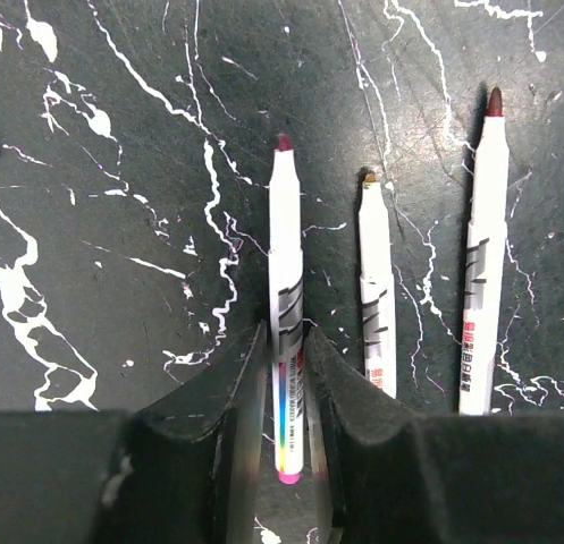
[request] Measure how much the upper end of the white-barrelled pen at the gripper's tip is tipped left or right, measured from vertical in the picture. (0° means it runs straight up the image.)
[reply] 1° left.
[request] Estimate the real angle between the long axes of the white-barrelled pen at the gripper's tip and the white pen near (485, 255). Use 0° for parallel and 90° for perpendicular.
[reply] 8°.
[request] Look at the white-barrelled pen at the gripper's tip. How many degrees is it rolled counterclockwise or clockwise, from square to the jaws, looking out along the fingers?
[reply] 1° counterclockwise.
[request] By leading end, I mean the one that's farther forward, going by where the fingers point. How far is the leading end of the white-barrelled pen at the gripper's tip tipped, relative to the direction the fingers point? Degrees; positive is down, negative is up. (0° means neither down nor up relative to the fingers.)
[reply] -62
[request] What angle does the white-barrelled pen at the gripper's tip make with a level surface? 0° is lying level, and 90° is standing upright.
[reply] 8°.
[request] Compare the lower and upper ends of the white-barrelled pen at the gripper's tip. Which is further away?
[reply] The lower end.
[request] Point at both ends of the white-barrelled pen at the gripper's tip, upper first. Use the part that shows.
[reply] (282, 135) and (289, 483)
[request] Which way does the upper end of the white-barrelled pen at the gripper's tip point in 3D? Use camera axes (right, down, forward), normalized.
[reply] [-0.02, -0.93, -0.36]
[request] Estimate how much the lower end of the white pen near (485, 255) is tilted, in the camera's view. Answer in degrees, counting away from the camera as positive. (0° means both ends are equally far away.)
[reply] 27
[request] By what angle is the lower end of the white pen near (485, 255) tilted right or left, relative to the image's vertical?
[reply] 4° left.
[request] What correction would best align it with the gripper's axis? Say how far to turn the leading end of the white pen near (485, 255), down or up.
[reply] Turn it 66° down.
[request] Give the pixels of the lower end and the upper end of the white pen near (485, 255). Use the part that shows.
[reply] (473, 416) and (496, 87)
